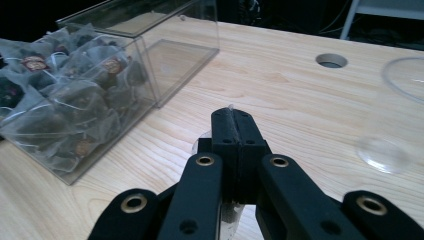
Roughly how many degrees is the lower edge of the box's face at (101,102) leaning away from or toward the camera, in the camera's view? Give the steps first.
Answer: Normal (right, down, forward): x=0.83, y=0.29, z=-0.47
Result: away from the camera by 17°
